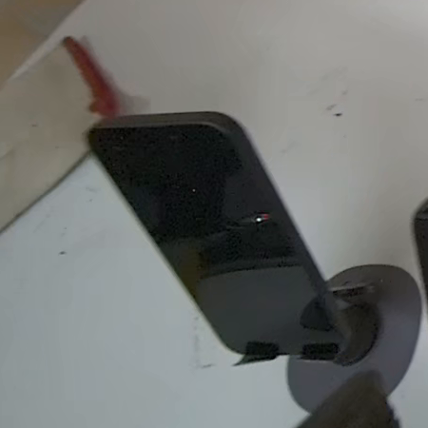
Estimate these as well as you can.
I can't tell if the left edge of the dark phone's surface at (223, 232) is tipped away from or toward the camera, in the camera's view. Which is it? Away from the camera.
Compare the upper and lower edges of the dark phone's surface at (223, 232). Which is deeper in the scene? The lower edge.
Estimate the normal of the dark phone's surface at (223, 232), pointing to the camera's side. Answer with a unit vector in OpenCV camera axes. (-0.50, 0.67, -0.56)
